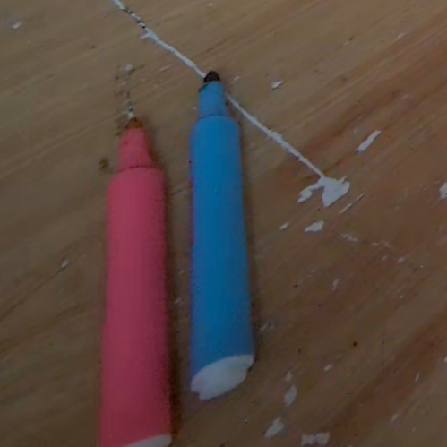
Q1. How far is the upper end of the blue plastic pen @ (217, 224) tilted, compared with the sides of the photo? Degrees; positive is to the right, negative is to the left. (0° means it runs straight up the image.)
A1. -2

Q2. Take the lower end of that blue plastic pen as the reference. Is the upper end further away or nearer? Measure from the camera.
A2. further away

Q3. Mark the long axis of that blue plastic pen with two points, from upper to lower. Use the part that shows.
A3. (211, 71) and (223, 393)

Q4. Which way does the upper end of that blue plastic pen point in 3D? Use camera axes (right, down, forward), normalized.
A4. x=-0.16, y=-0.86, z=0.49

